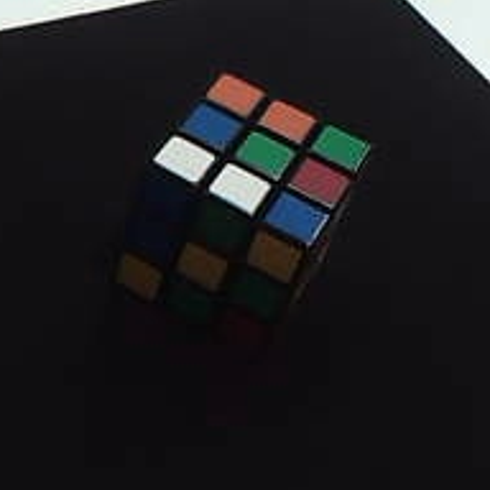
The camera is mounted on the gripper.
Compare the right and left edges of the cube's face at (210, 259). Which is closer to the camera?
the right edge
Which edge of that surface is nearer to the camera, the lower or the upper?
the upper edge
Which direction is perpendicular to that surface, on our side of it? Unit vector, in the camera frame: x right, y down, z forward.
(-0.38, 0.59, -0.71)
